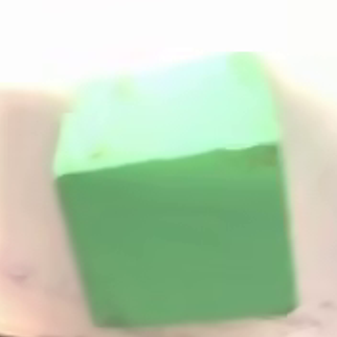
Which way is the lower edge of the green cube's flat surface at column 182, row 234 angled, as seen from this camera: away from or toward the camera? Away from the camera
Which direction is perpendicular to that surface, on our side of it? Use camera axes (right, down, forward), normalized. (0.02, 0.51, -0.86)
